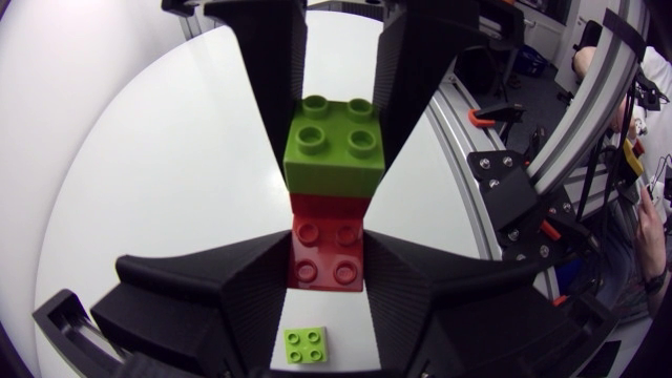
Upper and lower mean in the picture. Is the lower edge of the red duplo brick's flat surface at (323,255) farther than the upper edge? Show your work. Normal (right, down, forward): [0.11, -0.48, -0.87]
Result: no
